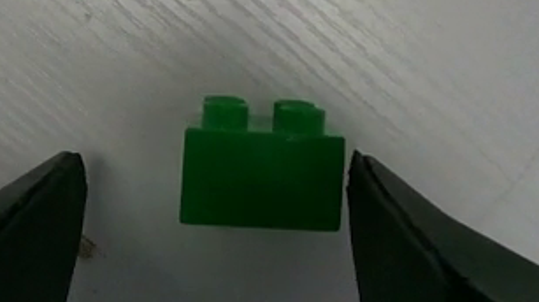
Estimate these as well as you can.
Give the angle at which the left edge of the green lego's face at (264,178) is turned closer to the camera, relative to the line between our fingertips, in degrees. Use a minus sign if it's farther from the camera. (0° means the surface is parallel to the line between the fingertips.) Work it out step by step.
Normal (right, down, forward): [0.06, 0.14, -0.99]
Line between the fingertips: [1.00, 0.01, 0.04]
Result: 1
